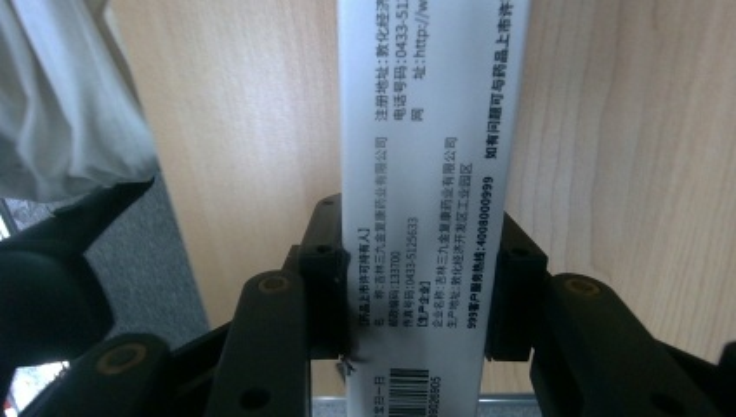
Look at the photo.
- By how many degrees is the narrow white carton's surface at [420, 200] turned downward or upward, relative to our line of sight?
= 17 degrees down
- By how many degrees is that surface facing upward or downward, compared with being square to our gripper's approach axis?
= 1 degree down
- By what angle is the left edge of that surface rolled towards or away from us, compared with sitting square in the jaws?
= 3 degrees away
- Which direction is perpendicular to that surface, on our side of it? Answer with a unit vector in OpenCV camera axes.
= [-0.05, 0.32, -0.95]
